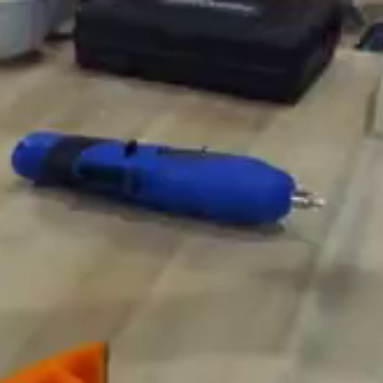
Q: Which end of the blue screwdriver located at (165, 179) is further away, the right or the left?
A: the left end
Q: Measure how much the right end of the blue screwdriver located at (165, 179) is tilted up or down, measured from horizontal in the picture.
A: 9° down
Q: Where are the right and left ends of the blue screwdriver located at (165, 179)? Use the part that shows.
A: (321, 204) and (12, 154)
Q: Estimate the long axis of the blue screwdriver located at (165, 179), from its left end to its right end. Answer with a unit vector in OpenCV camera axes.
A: x=0.95, y=0.17, z=-0.26
